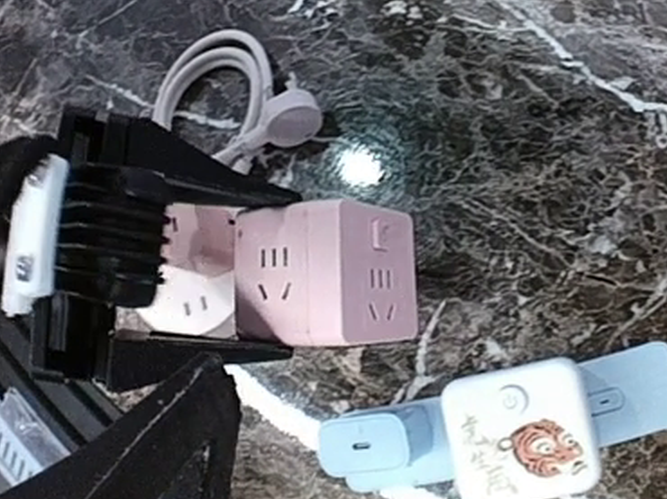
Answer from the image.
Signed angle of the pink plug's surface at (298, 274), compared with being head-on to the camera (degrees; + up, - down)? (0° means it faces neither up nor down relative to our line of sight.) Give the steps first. Normal (right, down, forward): (-0.55, -0.06, -0.83)
Result: 2
